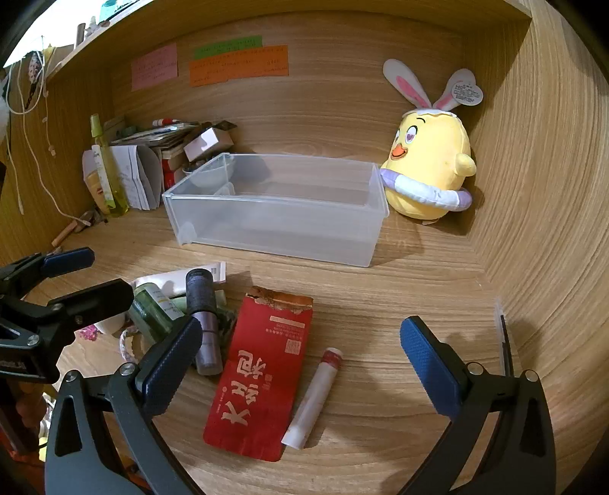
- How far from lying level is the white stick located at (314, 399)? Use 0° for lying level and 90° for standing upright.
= 0°.
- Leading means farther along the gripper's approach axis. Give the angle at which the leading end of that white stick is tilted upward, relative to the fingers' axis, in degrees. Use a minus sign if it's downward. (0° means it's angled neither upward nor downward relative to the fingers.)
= 24
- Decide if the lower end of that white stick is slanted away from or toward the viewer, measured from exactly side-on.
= Toward.
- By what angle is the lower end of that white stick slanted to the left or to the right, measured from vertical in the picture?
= 25° left.
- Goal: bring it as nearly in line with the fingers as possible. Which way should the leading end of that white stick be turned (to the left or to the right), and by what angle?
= Turn it 26° left.
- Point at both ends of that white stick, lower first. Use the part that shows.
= (290, 447) and (336, 348)
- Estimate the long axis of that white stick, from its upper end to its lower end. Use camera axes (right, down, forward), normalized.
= x=-0.39, y=0.56, z=-0.73
